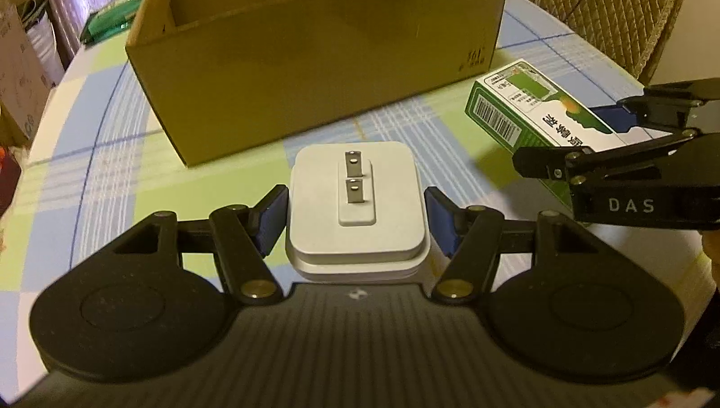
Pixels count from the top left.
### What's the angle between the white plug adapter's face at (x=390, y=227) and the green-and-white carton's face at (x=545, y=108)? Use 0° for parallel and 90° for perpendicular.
3°

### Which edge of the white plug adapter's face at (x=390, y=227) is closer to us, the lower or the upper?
the lower edge

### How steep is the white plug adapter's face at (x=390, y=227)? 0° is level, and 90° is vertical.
3°

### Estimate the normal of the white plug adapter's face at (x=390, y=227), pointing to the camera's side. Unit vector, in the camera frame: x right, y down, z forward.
(-0.01, -0.47, -0.88)

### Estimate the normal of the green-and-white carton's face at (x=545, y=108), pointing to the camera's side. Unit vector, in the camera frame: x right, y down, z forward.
(0.02, -0.50, -0.87)

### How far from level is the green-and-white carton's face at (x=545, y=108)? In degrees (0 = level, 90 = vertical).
2°

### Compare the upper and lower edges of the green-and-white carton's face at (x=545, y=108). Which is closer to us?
the lower edge

